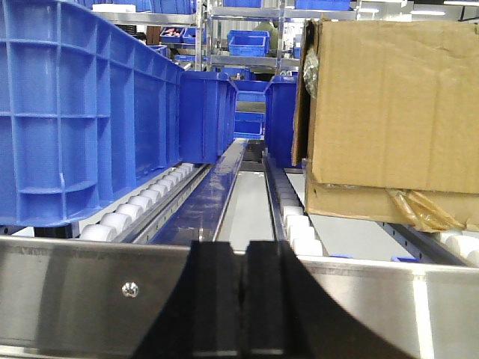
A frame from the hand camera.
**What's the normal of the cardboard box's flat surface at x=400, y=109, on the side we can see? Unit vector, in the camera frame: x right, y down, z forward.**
[-0.15, 0.14, -0.98]

